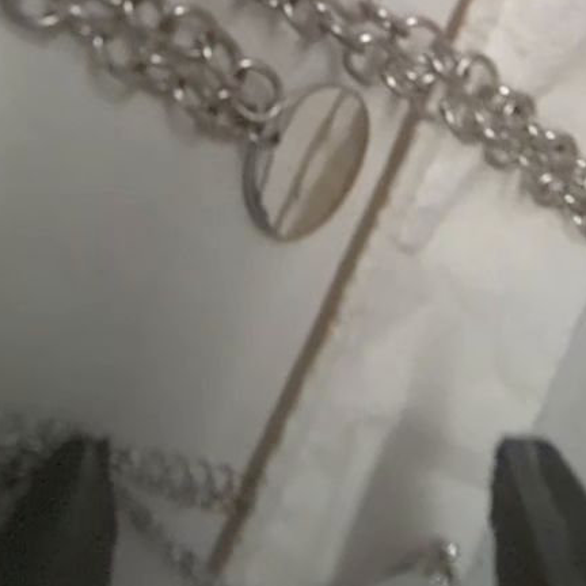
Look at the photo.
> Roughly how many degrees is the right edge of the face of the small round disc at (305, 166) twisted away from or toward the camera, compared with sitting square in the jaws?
Away by 37 degrees
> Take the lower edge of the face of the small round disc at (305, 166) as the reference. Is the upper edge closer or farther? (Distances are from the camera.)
Closer
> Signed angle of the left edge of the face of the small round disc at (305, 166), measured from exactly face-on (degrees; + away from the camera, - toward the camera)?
-41
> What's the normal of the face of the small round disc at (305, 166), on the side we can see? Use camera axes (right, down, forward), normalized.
x=0.60, y=0.43, z=-0.67
